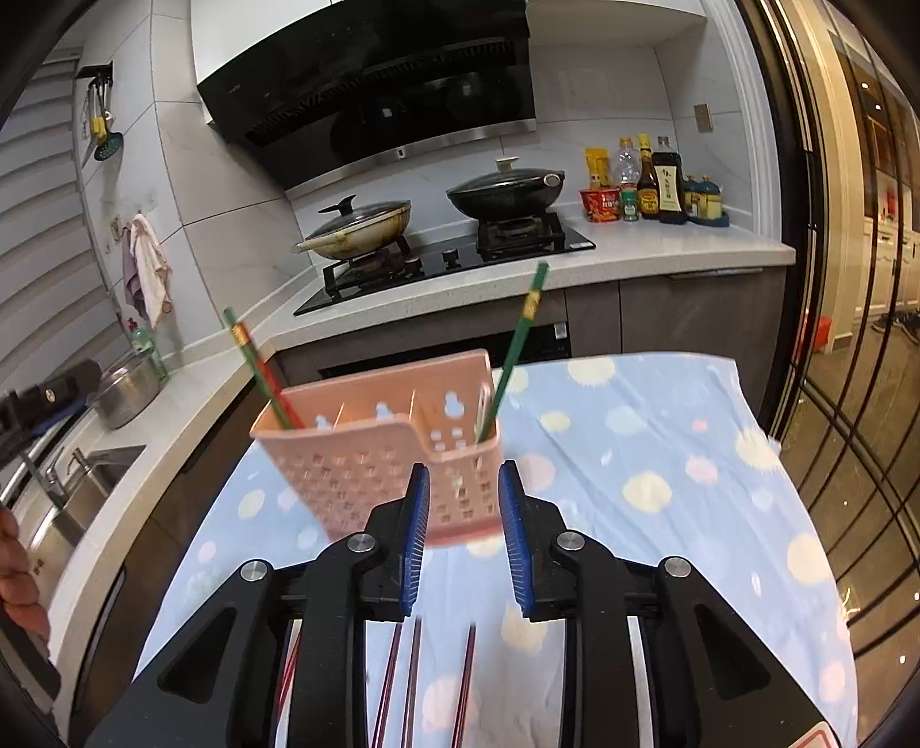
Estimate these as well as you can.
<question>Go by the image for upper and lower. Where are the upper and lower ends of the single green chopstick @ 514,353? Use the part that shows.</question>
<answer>546,261 and 480,444</answer>
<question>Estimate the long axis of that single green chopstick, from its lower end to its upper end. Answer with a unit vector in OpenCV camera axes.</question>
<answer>[0.30, -0.92, -0.26]</answer>
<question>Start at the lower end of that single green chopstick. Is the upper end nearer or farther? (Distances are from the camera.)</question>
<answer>nearer</answer>
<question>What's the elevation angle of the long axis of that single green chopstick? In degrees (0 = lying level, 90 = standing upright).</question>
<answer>55 degrees</answer>
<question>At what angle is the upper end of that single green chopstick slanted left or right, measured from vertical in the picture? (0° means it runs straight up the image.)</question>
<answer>20 degrees right</answer>
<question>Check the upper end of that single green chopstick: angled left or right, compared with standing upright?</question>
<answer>right</answer>
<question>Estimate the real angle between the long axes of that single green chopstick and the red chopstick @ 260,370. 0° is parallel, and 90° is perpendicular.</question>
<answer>45 degrees</answer>
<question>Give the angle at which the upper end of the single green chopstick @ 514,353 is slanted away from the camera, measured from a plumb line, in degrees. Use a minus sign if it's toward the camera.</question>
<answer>19</answer>
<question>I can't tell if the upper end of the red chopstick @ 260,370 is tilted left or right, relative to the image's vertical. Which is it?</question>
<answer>left</answer>
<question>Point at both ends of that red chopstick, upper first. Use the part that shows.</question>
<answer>228,307 and 296,431</answer>
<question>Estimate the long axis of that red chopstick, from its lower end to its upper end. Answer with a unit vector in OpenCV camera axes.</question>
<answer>[-0.45, -0.86, -0.22]</answer>
